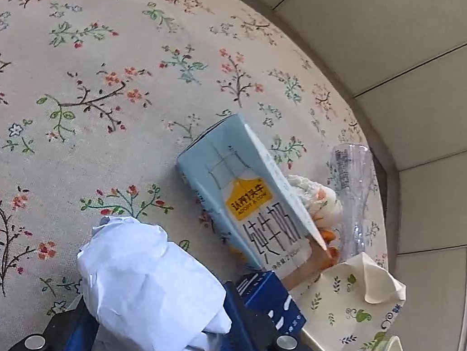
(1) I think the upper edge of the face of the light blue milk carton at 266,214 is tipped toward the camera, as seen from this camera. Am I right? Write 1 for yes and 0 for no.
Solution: 1
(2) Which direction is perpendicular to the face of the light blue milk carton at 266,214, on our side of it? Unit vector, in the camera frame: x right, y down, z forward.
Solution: (0.12, 0.09, -0.99)
